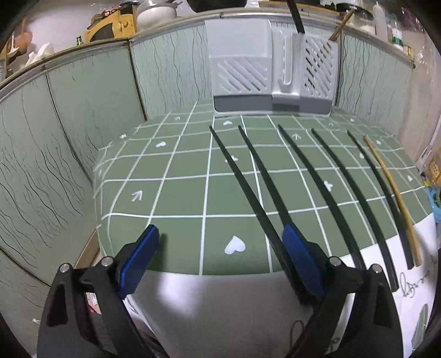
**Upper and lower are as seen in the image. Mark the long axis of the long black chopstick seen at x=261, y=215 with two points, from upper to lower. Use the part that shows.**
x=209, y=126 and x=307, y=306

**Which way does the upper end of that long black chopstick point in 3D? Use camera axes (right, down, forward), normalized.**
x=-0.28, y=-0.64, z=0.72

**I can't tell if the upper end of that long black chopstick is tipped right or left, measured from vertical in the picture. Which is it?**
Left.

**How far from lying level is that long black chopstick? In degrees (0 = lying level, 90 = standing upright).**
1 deg.

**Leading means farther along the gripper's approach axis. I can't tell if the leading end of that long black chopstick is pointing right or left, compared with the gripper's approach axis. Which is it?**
Left.

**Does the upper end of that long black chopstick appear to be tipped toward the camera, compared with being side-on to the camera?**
No.

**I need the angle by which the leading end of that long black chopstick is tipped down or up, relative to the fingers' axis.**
Up by 27 deg.

